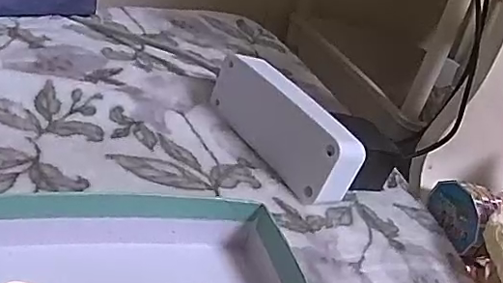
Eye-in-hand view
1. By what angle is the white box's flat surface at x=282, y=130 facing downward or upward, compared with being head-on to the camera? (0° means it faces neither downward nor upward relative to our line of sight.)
4° up
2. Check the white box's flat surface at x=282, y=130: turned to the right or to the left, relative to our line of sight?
Left
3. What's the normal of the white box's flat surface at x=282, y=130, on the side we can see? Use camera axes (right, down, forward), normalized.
[-0.70, -0.03, -0.72]
